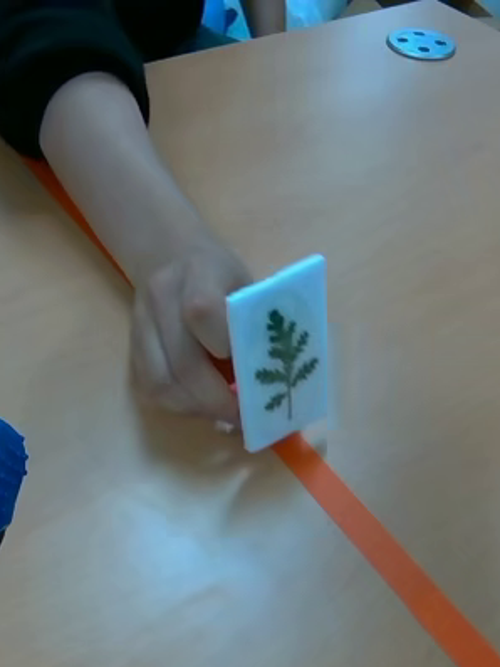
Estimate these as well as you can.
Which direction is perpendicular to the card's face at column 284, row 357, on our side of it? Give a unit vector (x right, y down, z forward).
[0.59, 0.40, -0.71]

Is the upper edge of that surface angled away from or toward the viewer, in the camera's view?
toward the viewer

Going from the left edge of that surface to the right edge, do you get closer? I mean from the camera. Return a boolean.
false

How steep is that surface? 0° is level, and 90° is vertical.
73 degrees

